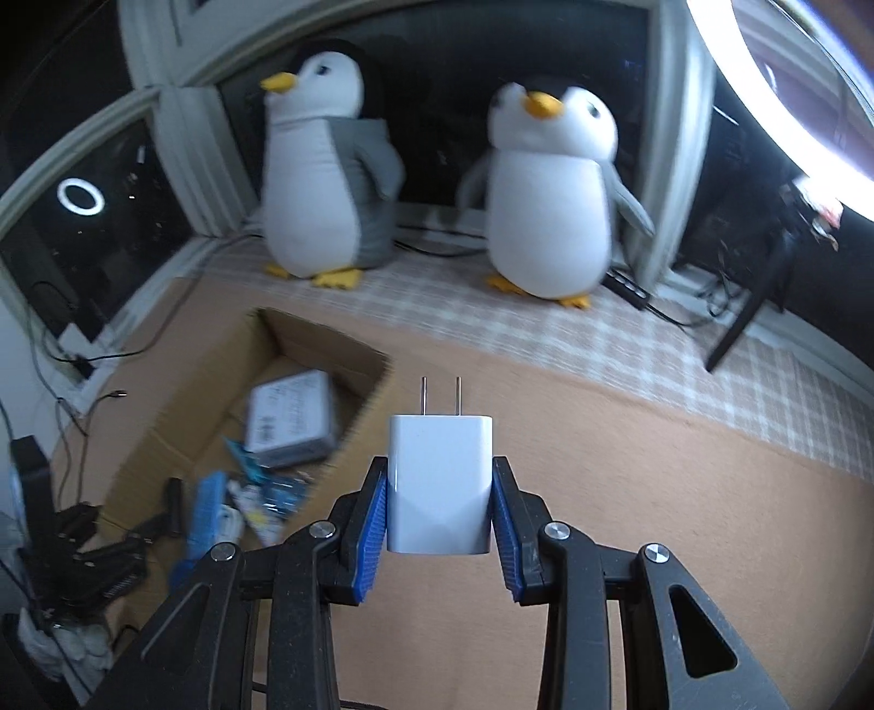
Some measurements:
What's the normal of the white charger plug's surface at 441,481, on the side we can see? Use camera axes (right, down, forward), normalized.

[-0.02, -0.33, -0.95]

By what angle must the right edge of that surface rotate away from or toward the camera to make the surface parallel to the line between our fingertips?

turn it 1 degree away from the camera

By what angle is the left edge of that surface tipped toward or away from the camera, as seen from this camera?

0 degrees

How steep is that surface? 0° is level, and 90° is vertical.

22 degrees

